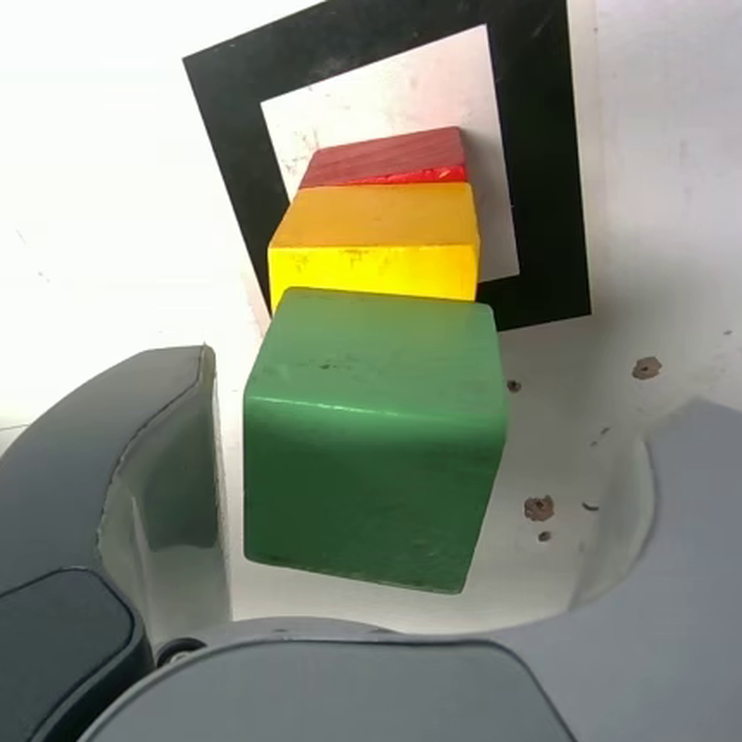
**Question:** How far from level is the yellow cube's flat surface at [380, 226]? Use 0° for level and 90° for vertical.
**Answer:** 89°

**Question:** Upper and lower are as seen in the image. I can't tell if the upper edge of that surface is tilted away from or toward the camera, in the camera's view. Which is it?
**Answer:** Away

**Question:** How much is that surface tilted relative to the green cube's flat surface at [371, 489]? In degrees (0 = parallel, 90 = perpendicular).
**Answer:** 86°

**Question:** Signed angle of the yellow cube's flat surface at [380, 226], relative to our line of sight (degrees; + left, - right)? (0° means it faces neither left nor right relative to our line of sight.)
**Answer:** 4

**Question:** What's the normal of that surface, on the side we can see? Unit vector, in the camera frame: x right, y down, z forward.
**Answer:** (-0.01, -0.85, -0.53)

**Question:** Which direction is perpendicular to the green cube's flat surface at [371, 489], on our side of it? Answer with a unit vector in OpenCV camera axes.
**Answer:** (-0.10, 0.47, -0.88)

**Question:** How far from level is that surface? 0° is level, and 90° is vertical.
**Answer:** 4°

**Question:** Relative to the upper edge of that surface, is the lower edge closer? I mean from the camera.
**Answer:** No

